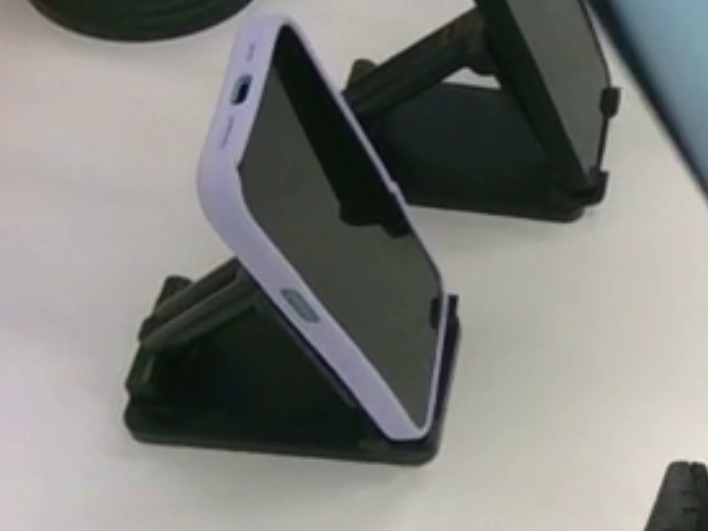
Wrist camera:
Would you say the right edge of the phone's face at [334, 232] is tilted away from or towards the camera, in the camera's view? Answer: away from the camera
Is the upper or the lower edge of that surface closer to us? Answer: the lower edge
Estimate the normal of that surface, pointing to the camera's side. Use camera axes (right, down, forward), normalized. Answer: x=0.92, y=-0.09, z=-0.38
